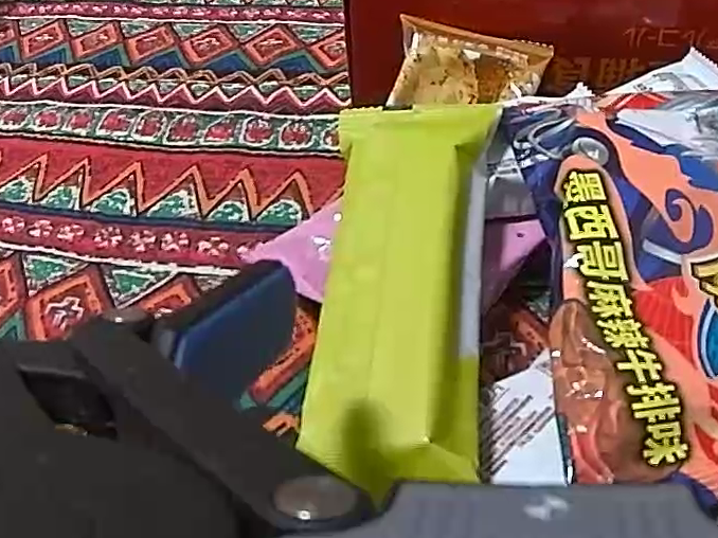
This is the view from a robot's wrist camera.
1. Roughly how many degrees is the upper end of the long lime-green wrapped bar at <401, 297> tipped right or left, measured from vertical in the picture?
6 degrees right
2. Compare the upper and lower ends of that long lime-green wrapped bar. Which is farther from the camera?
the upper end
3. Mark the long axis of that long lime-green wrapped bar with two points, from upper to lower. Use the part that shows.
<428, 93> and <381, 500>
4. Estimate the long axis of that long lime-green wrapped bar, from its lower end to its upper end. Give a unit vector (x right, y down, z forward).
(0.14, -0.79, 0.59)
